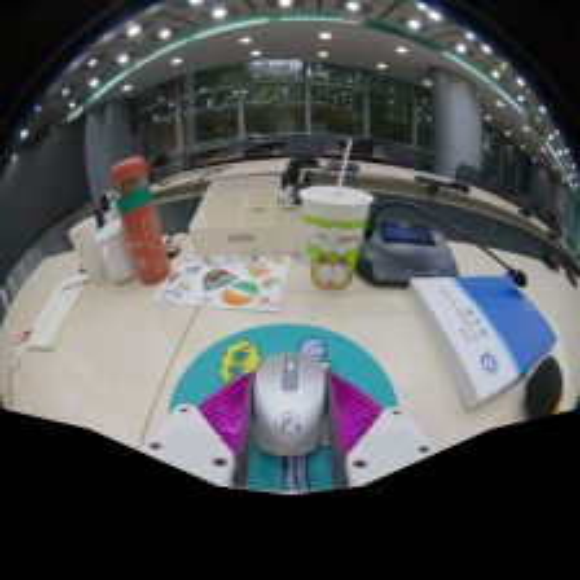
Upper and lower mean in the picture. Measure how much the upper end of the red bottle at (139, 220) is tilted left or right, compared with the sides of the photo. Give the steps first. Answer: Ends: upper (127, 159); lower (158, 281)
Result: Left by 14°.
